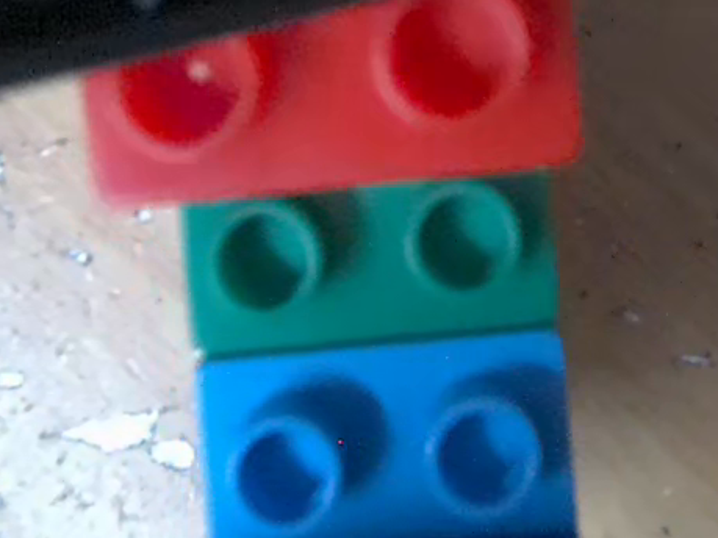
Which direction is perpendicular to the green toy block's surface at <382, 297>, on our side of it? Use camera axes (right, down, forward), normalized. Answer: x=-0.02, y=0.24, z=-0.97
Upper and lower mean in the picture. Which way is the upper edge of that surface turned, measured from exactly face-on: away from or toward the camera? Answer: Toward.
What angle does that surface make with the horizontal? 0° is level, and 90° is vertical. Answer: 5°.
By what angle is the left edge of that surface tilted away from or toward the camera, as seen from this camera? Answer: 0°.
